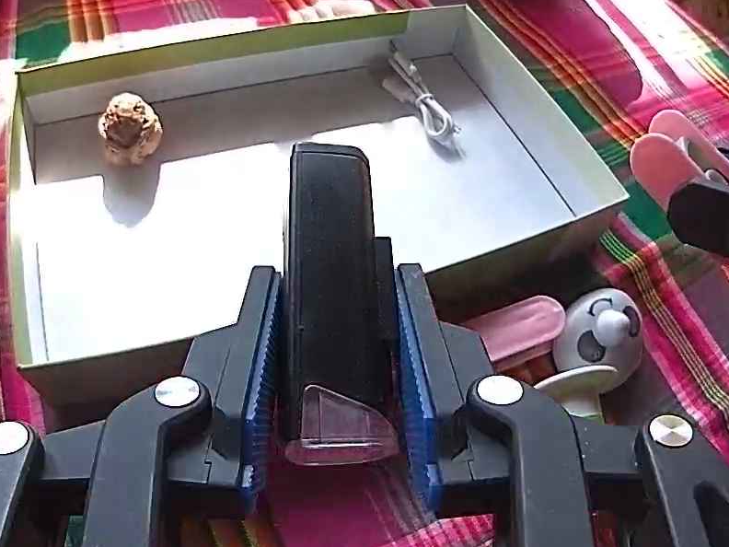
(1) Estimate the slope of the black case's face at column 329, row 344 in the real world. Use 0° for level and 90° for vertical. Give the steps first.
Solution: Normal (right, down, forward): x=0.23, y=-0.30, z=-0.93
Up: x=0.15, y=-0.52, z=-0.84
Result: 14 degrees
